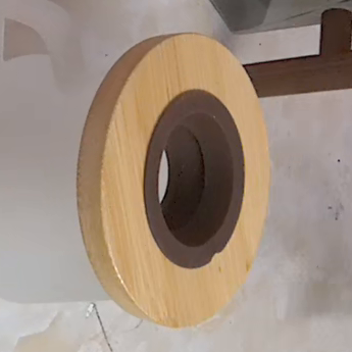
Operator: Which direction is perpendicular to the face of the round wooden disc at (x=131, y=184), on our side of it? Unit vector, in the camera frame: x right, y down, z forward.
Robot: [0.79, 0.05, -0.62]
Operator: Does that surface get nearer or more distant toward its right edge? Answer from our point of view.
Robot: more distant
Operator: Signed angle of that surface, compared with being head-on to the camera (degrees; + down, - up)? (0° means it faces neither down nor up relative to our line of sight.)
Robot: 5
